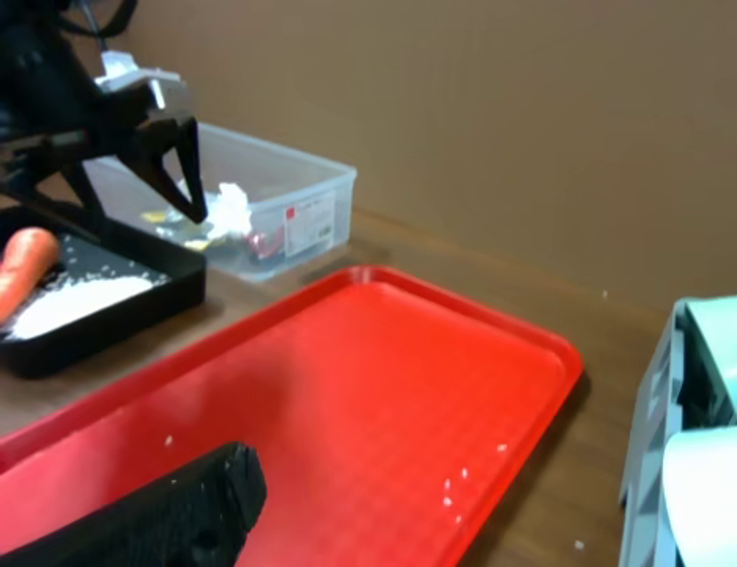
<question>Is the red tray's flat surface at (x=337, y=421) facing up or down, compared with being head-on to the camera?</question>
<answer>Up.</answer>
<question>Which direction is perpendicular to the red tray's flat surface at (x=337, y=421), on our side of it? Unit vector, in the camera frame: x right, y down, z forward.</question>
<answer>(0.00, -0.87, -0.50)</answer>
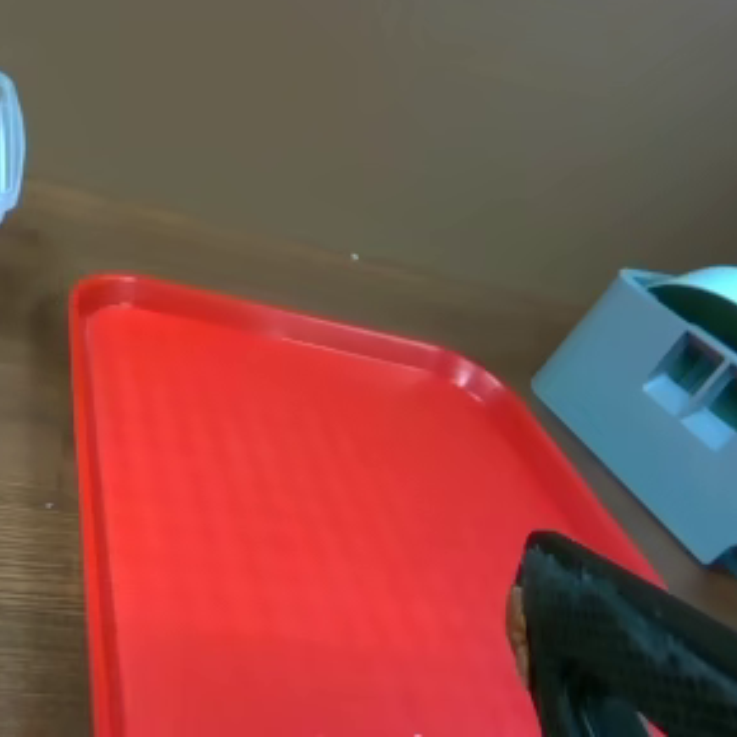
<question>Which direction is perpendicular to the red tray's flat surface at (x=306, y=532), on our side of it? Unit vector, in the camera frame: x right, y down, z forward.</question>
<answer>(0.43, -0.78, -0.44)</answer>
